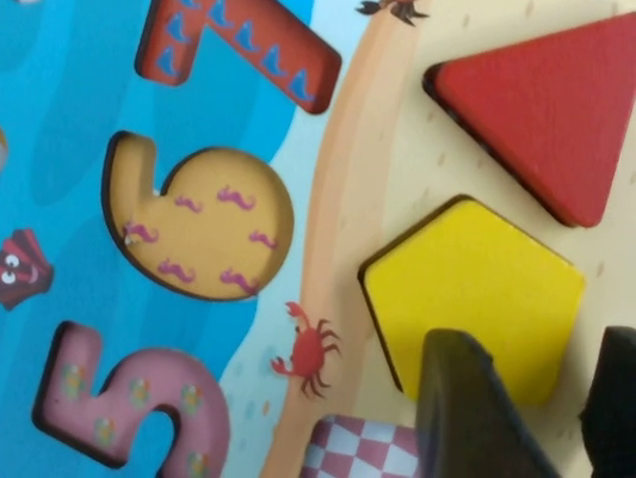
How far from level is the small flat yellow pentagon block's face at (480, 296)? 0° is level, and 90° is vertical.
3 deg
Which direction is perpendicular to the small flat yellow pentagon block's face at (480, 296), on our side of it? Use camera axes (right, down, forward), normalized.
(-0.07, 0.06, -1.00)
